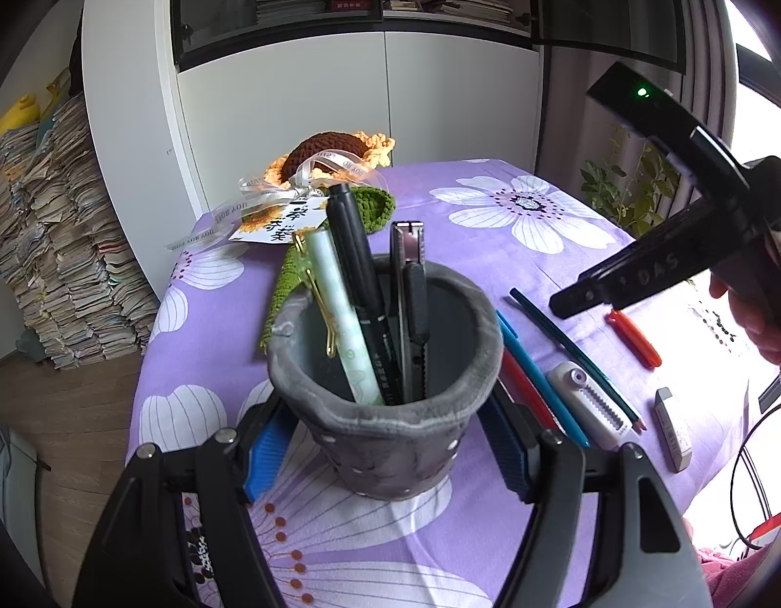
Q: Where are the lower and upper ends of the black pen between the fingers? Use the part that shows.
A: x=397, y=404 and x=336, y=184
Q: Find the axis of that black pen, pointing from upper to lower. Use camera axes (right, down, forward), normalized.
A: (0.24, 0.92, 0.30)
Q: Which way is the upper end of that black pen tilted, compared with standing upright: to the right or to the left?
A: to the left
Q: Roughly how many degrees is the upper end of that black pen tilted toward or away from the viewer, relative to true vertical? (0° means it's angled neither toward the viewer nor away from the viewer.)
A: away from the viewer by 26 degrees
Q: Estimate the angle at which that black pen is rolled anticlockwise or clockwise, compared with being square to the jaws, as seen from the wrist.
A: anticlockwise by 14 degrees
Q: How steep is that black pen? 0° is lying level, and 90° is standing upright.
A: 63 degrees
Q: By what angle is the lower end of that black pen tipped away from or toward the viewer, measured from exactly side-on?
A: away from the viewer by 17 degrees
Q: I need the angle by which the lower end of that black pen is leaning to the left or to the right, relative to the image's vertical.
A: to the right by 16 degrees
